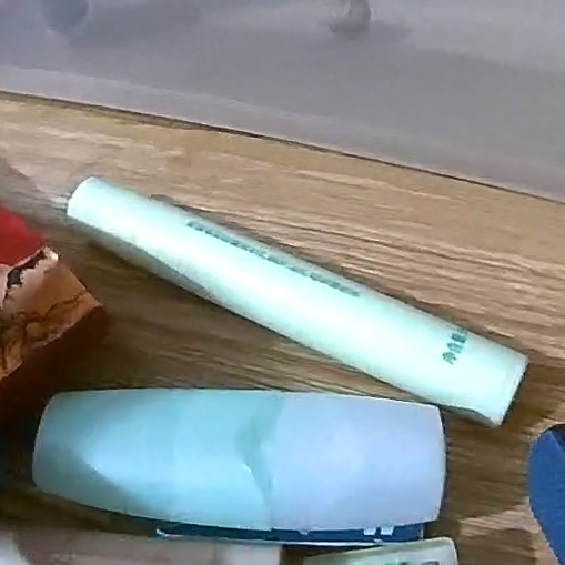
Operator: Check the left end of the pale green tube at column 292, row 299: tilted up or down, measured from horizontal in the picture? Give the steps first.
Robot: Ends: left column 70, row 197; right column 514, row 397
Result: up
